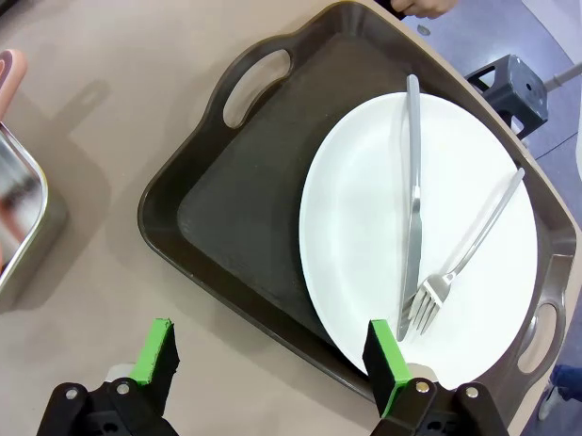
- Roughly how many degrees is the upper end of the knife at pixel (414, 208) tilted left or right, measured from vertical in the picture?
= 2° right
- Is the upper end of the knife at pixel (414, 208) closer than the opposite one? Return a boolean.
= false
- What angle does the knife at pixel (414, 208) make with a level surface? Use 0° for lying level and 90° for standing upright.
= 3°
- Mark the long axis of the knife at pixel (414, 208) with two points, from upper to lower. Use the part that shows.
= (412, 74) and (404, 341)
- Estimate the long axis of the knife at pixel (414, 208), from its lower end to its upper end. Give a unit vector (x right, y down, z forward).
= [0.09, -0.99, 0.14]
